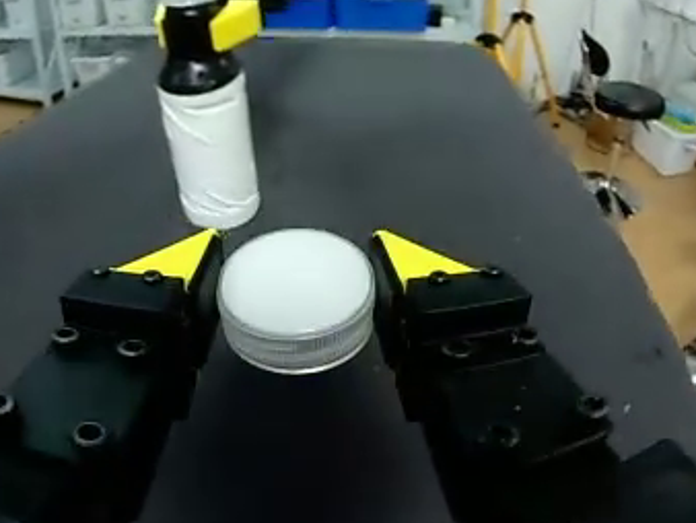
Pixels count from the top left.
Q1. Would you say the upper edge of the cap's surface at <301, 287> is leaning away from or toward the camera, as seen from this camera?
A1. Away

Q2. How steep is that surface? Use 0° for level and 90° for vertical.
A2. 5 deg

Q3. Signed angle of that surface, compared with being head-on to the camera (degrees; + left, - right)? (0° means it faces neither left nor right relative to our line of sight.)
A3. 0

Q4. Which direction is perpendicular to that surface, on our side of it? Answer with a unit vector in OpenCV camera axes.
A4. (0.06, -0.69, -0.72)

